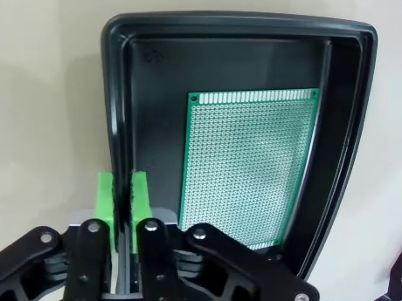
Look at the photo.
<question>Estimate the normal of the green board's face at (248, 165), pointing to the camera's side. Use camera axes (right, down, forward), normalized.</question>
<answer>[0.28, 0.47, -0.84]</answer>
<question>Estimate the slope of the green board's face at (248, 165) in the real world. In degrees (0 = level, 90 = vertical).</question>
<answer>0°</answer>
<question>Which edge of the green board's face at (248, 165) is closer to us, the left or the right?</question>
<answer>the left edge</answer>
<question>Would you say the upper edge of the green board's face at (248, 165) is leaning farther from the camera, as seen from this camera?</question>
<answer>no</answer>
